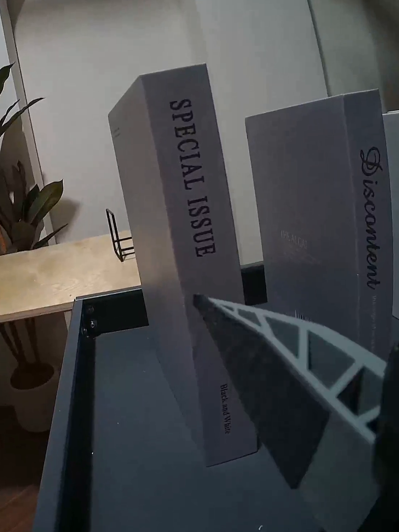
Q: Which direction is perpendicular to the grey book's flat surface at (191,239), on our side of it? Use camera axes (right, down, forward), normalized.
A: x=0.36, y=0.26, z=-0.89
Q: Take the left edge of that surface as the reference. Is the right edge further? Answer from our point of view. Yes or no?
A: Yes
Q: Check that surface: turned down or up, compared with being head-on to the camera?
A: Down
